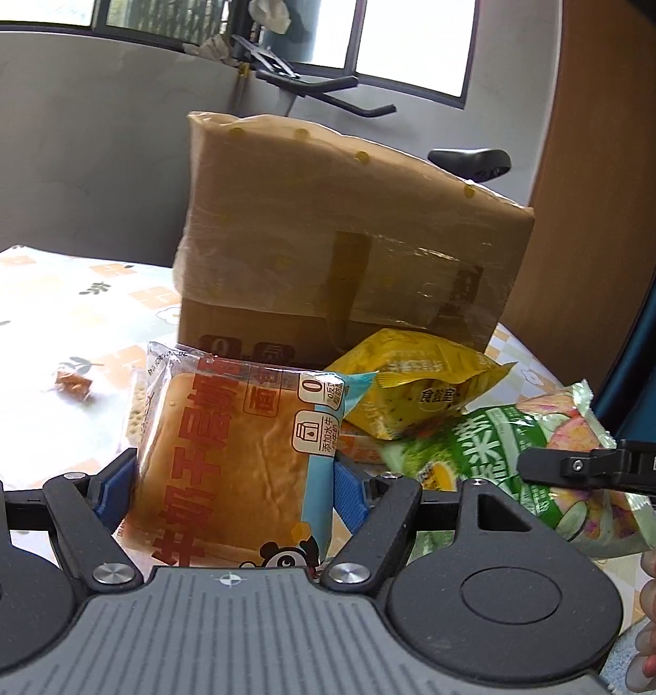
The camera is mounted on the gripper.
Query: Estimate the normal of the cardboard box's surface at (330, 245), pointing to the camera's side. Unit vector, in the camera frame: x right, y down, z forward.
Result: (0.19, 0.54, -0.82)
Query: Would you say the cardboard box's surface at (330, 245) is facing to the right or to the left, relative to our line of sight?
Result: right
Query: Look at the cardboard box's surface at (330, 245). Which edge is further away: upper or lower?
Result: lower
